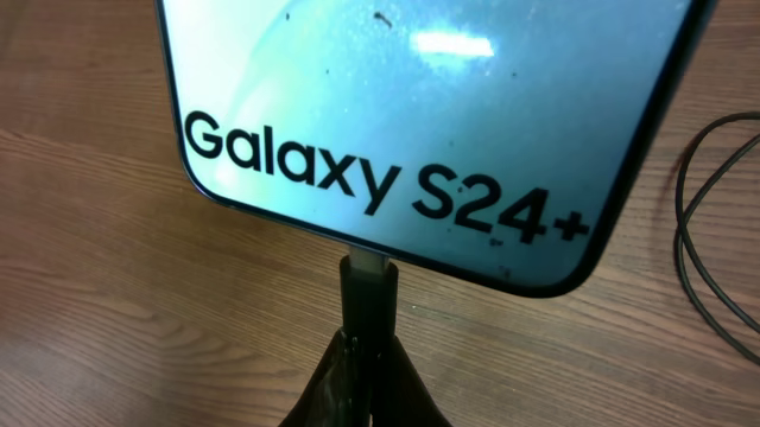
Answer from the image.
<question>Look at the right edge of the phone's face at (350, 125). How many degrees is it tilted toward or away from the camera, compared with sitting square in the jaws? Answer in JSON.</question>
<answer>{"direction": "toward", "degrees": 15}</answer>
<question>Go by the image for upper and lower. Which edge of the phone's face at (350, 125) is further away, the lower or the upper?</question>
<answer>The lower edge</answer>
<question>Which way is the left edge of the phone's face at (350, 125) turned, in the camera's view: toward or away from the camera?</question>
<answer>Away</answer>
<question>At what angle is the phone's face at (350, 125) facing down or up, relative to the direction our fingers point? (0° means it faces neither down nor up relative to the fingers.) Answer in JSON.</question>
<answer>{"direction": "down", "degrees": 2}</answer>
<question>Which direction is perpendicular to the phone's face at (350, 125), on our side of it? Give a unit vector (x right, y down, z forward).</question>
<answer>(-0.26, 0.43, -0.86)</answer>
